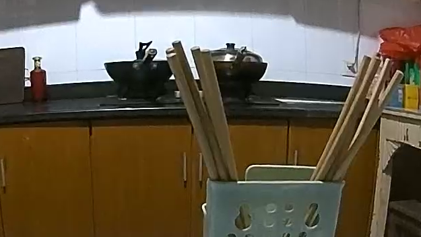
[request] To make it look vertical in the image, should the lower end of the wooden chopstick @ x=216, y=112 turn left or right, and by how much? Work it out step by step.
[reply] Ends: lower x=232, y=179; upper x=199, y=46
Result: turn it 14° left
